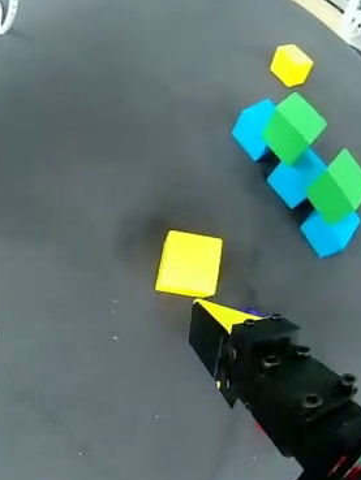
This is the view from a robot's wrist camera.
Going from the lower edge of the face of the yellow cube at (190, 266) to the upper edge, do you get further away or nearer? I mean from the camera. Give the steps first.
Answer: Normal (right, down, forward): (0.16, -0.25, -0.95)
Result: Further away.
